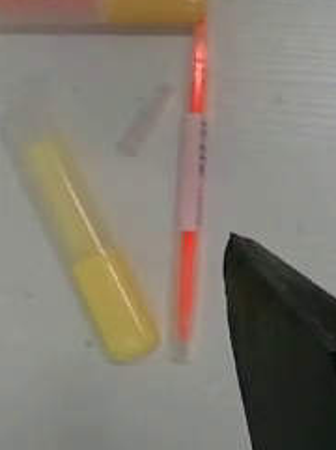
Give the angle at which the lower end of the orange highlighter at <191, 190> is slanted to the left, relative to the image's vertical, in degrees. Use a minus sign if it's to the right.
3
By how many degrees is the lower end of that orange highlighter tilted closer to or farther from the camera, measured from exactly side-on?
closer by 3°
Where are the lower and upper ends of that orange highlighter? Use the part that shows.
<181, 359> and <201, 23>
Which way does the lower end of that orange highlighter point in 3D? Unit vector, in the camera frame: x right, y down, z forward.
[-0.06, 1.00, 0.00]
